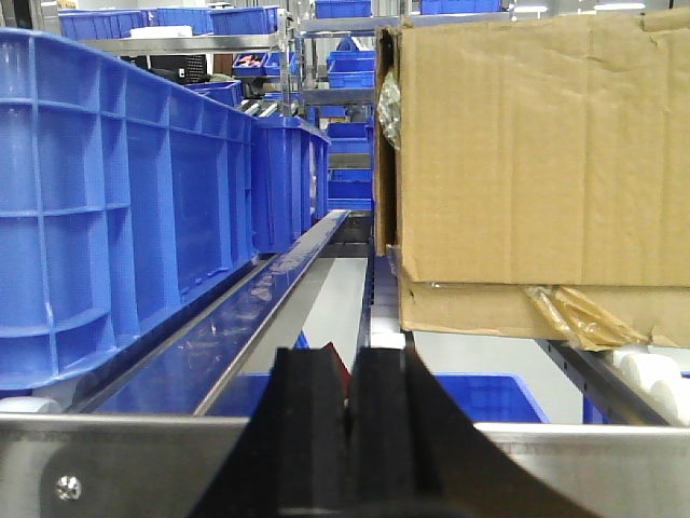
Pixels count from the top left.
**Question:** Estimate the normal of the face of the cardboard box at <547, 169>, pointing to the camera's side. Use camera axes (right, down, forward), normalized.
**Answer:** (-0.18, 0.15, -0.97)

